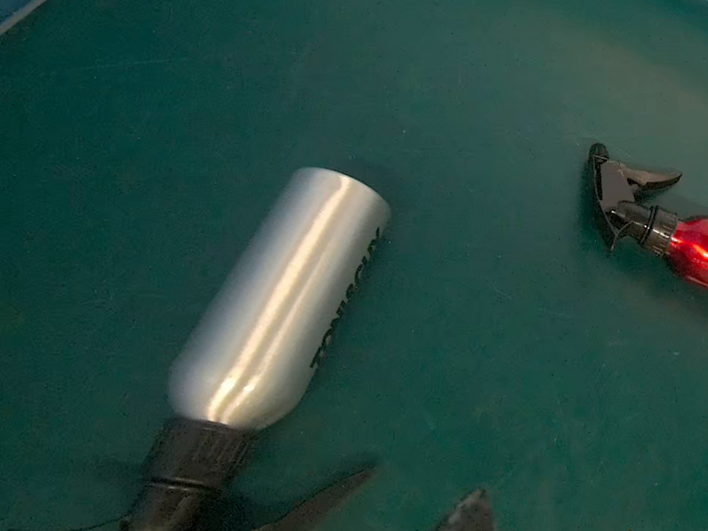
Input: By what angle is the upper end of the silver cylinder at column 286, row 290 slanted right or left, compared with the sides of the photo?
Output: right by 28°
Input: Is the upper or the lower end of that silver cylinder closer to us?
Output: lower
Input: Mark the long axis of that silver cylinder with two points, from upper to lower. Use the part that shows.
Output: column 346, row 176 and column 217, row 424
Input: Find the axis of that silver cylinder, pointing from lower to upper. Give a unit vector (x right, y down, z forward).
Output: (0.36, -0.89, 0.27)
